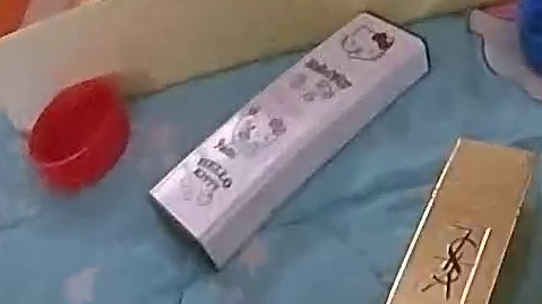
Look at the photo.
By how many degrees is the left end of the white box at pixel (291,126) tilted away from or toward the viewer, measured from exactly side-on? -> 21° toward the viewer.
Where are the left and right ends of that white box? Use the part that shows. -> (181,237) and (409,23)
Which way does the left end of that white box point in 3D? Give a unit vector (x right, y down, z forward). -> [-0.71, 0.64, -0.29]
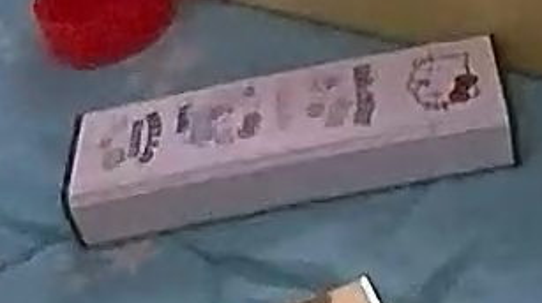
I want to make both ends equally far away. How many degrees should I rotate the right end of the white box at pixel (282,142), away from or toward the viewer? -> Turn it 8° away from the viewer.
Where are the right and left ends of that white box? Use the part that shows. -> (505,93) and (63,198)
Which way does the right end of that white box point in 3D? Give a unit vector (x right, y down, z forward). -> [0.96, -0.22, -0.15]
